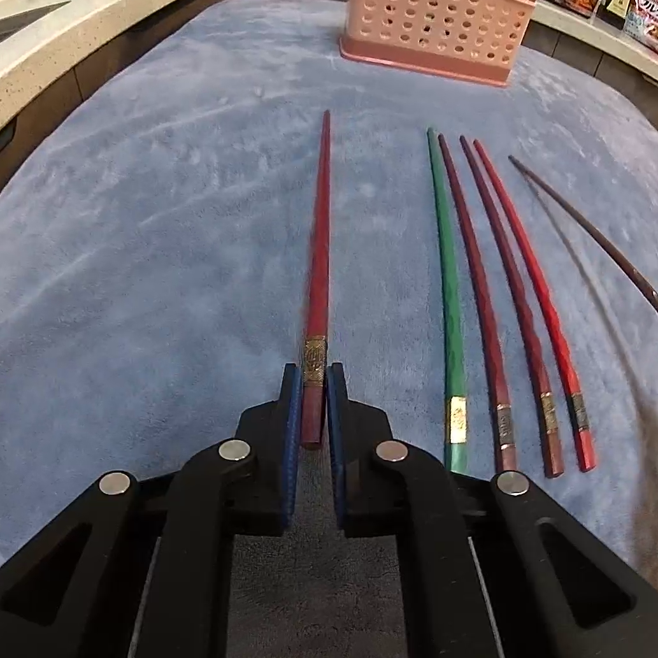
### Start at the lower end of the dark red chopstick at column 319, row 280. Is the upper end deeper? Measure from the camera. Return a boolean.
True

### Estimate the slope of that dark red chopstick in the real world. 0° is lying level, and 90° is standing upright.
1°.

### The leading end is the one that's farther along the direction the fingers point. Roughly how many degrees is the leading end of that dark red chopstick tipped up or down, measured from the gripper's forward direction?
Up by 37°.

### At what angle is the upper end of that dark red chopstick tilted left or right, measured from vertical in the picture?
Right by 2°.

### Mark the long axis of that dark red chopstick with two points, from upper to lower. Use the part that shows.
column 326, row 111 and column 311, row 448

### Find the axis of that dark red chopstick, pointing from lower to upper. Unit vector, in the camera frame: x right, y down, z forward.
[0.02, -0.87, 0.49]

